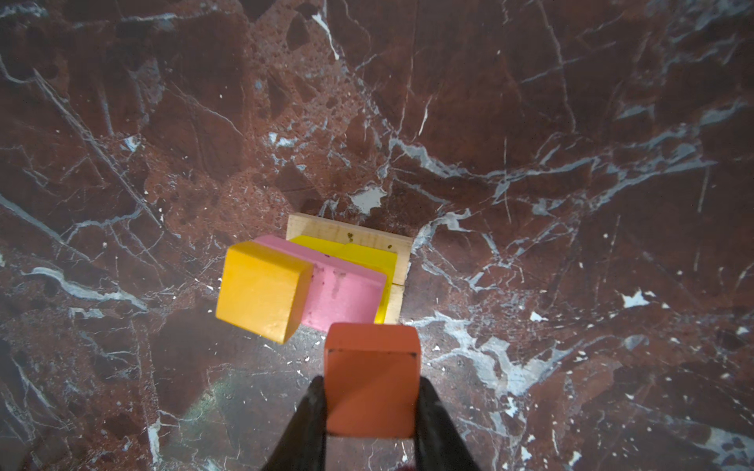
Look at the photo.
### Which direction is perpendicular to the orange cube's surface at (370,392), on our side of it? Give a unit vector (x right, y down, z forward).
x=0.00, y=0.14, z=-0.99

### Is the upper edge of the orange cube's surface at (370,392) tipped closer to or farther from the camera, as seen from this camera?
closer

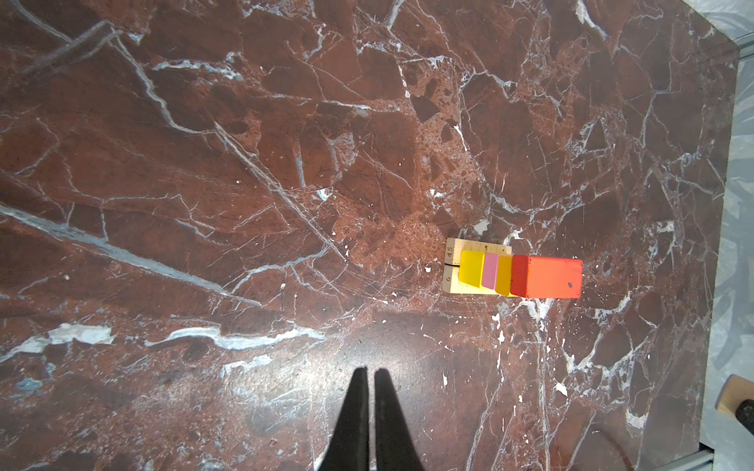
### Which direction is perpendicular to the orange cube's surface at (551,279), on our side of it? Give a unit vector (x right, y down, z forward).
x=0.36, y=0.04, z=-0.93

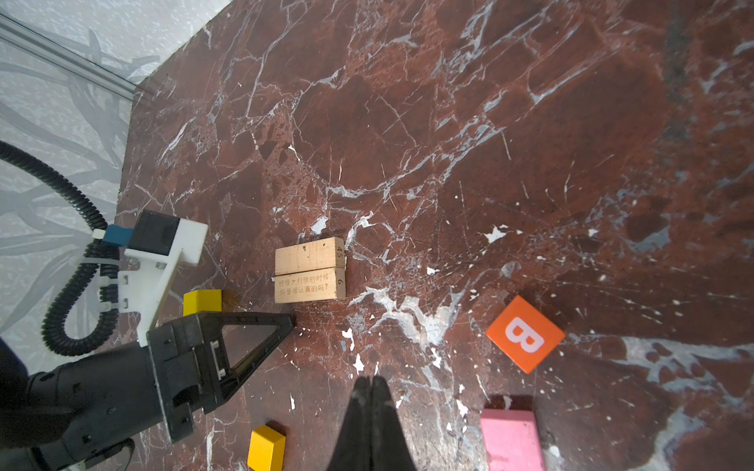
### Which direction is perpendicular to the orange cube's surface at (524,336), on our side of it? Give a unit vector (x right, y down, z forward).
x=-0.48, y=-0.17, z=-0.86

